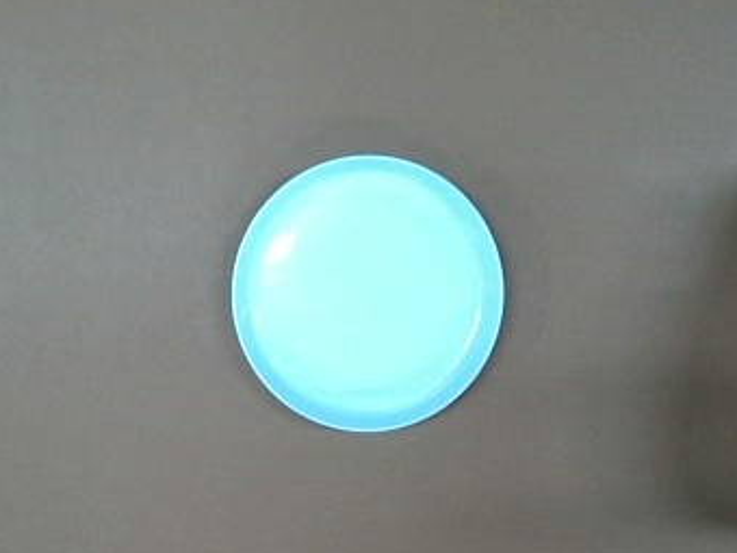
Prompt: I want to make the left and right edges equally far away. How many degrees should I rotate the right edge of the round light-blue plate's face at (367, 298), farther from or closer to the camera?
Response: 0°

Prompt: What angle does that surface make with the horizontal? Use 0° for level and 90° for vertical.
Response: 1°

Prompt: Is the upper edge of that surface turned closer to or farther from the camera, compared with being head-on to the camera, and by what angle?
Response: 2° closer to the camera

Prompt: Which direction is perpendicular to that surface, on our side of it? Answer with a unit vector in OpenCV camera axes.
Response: [0.00, 0.01, -1.00]

